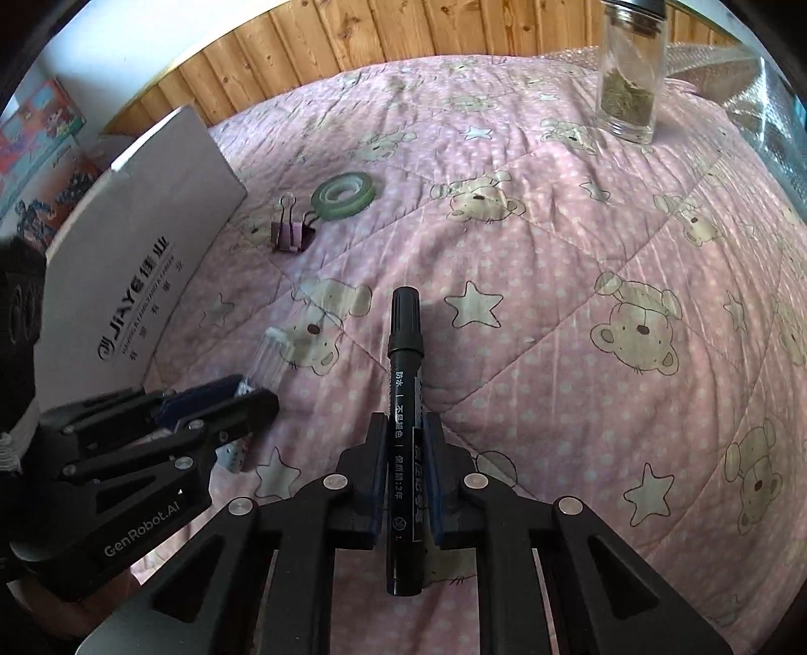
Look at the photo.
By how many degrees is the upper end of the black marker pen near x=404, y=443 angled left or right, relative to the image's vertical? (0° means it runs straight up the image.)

0 degrees

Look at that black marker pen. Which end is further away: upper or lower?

Upper

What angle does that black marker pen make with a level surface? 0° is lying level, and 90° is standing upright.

5 degrees

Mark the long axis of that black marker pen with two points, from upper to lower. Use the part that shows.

x=404, y=286 and x=405, y=596

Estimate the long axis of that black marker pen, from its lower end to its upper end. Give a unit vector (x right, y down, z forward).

x=0.00, y=-0.83, z=0.56

